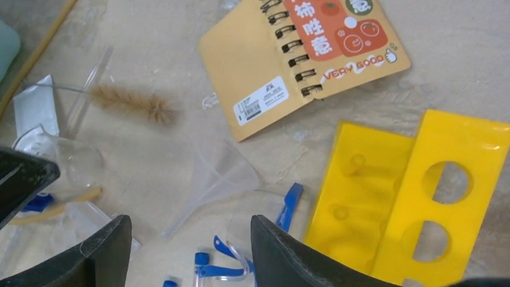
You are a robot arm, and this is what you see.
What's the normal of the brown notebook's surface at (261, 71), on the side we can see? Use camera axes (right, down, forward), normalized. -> x=-0.50, y=0.04, z=-0.87
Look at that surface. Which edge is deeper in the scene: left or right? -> left
